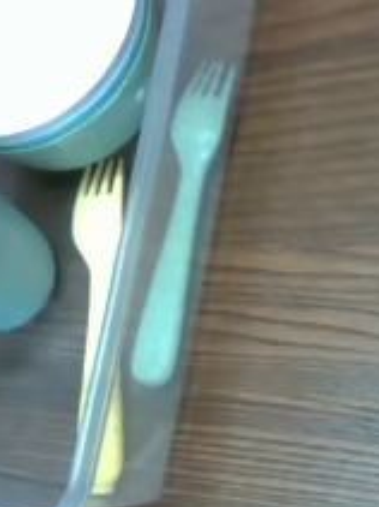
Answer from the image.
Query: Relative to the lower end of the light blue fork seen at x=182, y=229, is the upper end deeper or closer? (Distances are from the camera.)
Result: Deeper
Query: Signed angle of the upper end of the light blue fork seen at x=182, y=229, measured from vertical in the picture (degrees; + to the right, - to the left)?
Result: 11
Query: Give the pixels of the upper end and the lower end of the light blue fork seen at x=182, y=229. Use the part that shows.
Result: x=215, y=58 and x=151, y=386
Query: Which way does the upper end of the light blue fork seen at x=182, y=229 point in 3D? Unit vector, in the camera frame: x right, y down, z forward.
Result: x=0.20, y=-0.96, z=0.22
